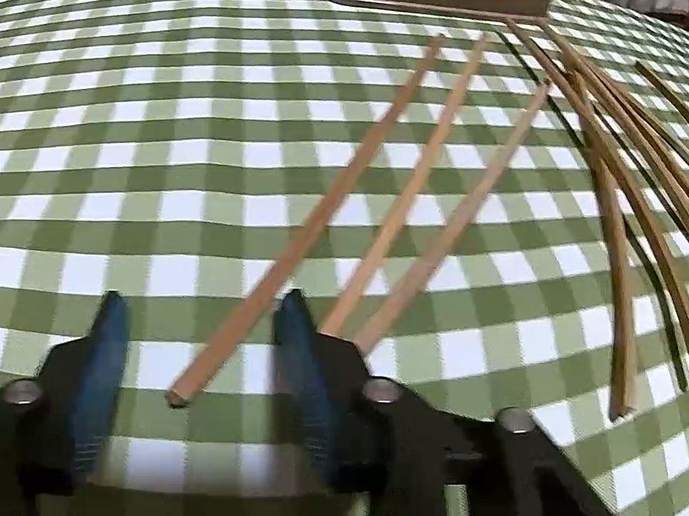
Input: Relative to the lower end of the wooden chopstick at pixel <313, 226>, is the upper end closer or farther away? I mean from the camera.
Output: Farther away
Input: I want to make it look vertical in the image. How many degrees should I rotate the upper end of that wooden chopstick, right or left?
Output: Turn it 36 deg left
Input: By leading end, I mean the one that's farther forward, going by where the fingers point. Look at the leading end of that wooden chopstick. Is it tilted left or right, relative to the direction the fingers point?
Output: Right
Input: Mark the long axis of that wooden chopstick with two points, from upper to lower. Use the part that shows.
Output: <440, 37> and <170, 405>
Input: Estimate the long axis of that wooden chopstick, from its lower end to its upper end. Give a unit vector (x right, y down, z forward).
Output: x=0.44, y=-0.68, z=0.59
